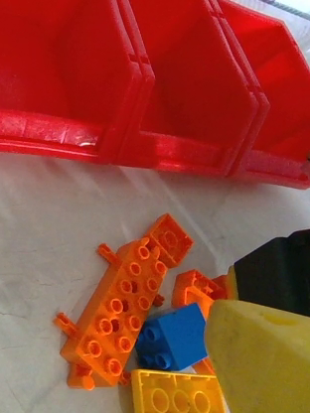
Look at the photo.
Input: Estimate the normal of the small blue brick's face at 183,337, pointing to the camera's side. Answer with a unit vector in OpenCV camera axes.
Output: x=0.63, y=-0.40, z=-0.66
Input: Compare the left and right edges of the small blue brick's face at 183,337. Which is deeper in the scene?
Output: Right
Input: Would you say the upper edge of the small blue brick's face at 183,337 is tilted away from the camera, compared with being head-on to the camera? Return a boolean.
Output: True
